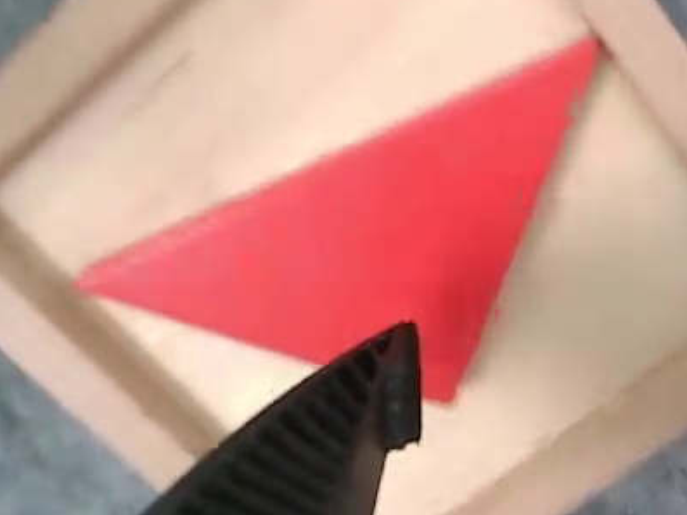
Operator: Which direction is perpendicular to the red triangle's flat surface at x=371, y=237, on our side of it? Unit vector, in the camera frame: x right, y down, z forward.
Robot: (-0.13, 0.35, -0.93)
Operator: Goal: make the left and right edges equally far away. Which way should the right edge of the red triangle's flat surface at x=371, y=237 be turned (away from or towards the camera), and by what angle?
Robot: Turn it 6 deg away from the camera.
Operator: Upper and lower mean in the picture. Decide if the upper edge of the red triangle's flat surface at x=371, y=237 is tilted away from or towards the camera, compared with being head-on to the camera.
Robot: Towards.
